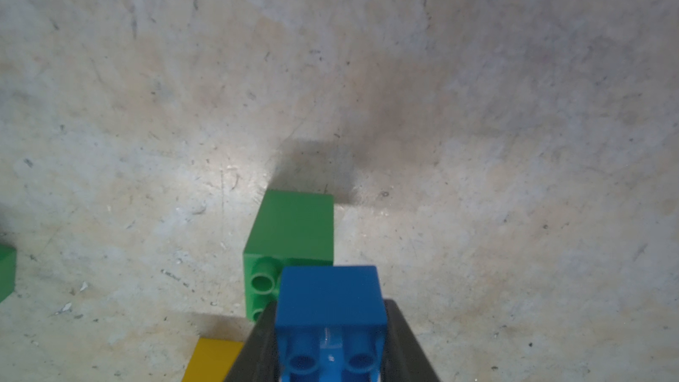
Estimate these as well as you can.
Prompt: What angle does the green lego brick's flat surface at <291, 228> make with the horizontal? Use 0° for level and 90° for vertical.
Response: 88°

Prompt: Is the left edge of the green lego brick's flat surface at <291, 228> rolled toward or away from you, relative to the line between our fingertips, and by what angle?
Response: Toward me by 6°

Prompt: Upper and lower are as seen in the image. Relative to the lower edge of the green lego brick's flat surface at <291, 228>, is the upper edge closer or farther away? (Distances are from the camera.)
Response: Farther away

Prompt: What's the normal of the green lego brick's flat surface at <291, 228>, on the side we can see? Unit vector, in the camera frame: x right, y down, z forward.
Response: x=0.11, y=-0.81, z=-0.58

